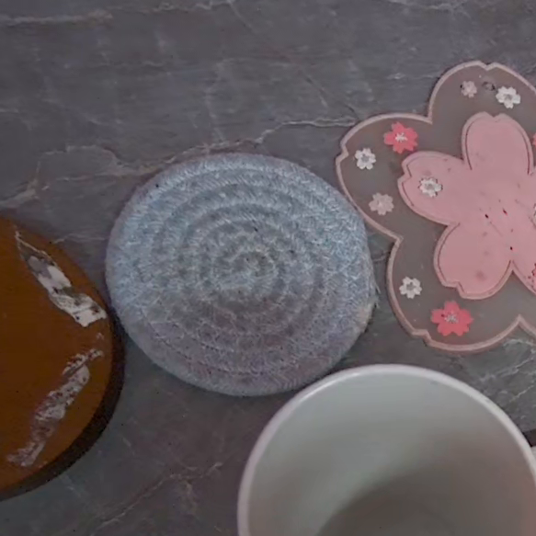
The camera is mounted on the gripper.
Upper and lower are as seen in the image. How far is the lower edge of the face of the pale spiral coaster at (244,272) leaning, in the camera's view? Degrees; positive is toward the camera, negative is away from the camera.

32

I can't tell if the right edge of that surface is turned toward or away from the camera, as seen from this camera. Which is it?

toward

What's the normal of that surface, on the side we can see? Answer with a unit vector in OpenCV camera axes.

[-0.15, -0.52, -0.84]

